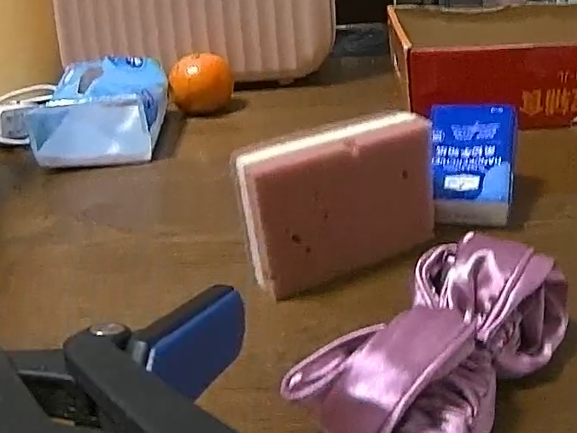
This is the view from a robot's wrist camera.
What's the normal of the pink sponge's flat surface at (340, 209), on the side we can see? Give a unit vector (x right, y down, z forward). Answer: x=0.43, y=0.35, z=-0.83
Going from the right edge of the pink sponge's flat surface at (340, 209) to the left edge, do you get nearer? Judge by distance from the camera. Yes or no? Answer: Yes.
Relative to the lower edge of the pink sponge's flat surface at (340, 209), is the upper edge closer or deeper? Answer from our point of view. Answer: Closer.
